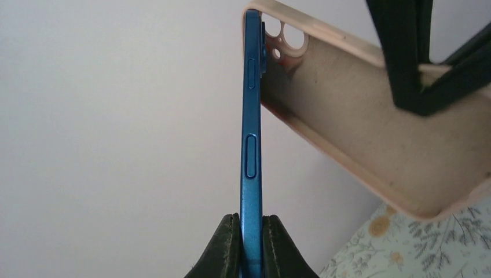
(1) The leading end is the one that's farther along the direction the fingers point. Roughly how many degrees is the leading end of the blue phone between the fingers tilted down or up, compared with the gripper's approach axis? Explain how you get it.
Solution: Ends: upper <254, 10>; lower <249, 277>
Axis, lower to upper (right, down, forward): (0.03, -0.87, 0.49)
Fingers: (0.02, -0.42, 0.91)
Result: 35 deg up
